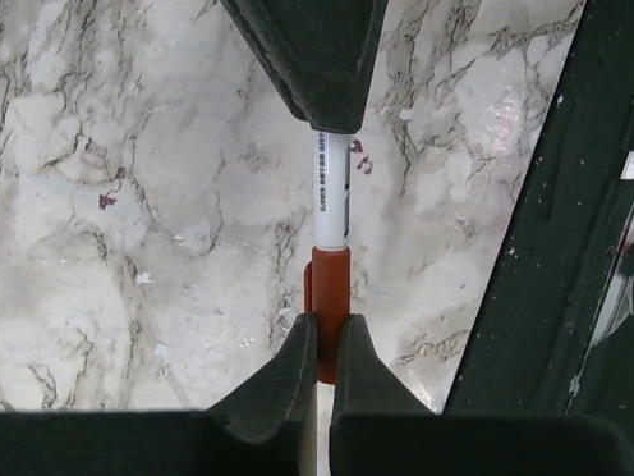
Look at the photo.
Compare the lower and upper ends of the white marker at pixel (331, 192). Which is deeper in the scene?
the lower end
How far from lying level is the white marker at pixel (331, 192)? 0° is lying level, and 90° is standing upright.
21 degrees
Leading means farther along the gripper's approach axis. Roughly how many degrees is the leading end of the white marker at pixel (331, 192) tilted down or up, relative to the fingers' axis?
61 degrees up
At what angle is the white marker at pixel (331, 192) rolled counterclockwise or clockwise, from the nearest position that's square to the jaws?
1 degree clockwise
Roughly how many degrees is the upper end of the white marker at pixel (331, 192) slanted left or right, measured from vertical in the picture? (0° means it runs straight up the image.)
0 degrees
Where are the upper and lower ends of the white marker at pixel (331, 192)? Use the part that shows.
(331, 132) and (330, 250)
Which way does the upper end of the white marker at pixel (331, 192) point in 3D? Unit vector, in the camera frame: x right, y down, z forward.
x=-0.01, y=-0.95, z=-0.32
